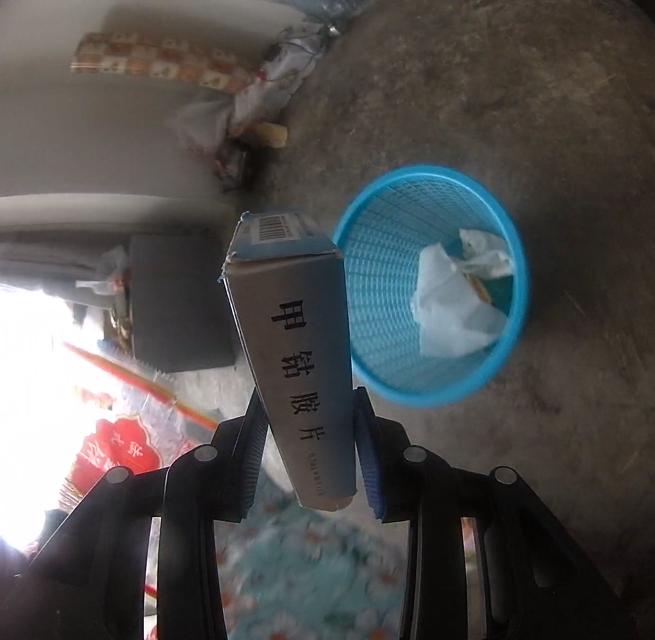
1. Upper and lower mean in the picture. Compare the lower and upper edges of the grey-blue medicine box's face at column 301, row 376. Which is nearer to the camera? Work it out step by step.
Normal (right, down, forward): [0.18, 0.46, -0.87]
Result: Upper.
